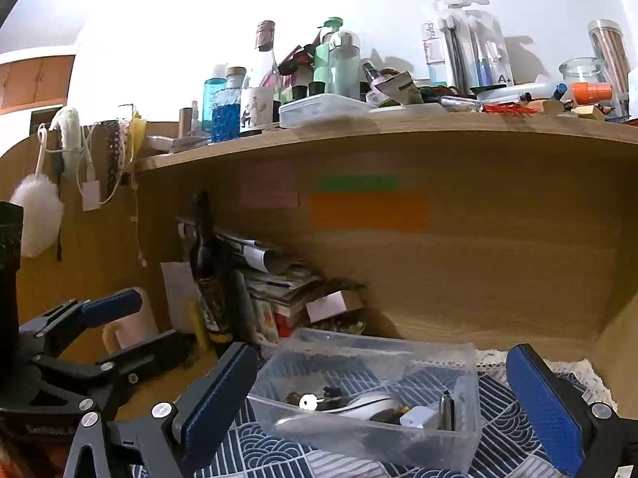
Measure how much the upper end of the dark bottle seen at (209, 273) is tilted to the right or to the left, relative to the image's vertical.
8 degrees left
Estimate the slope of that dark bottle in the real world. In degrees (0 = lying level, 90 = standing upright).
79 degrees
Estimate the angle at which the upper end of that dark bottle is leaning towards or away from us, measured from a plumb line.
11 degrees away
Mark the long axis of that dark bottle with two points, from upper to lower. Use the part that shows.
(202, 191) and (225, 354)
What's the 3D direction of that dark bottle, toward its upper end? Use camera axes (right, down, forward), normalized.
(-0.09, -1.00, -0.04)
